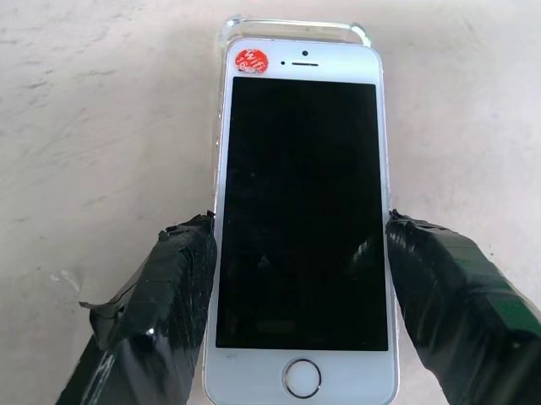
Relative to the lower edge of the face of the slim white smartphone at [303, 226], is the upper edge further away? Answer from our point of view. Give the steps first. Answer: Normal (right, down, forward): [0.07, -0.26, -0.96]
Result: Yes
